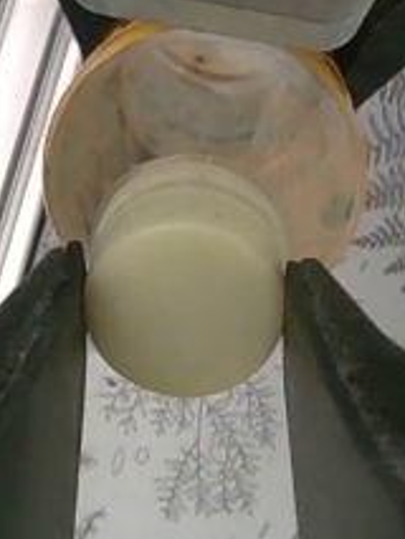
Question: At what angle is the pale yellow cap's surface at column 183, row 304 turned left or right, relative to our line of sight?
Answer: right by 2°

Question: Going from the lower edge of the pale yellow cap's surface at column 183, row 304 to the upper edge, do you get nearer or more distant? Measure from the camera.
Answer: nearer

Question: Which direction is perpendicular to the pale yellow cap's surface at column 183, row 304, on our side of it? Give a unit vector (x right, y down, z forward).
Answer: x=0.05, y=0.42, z=-0.91

